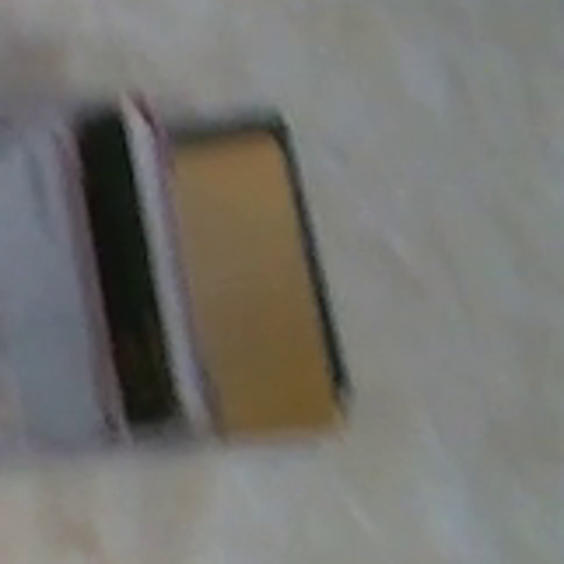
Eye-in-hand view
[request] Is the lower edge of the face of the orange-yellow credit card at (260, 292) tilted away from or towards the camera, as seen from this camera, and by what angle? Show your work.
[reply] Normal (right, down, forward): [0.20, -0.22, -0.96]
Result: Towards by 12 degrees.
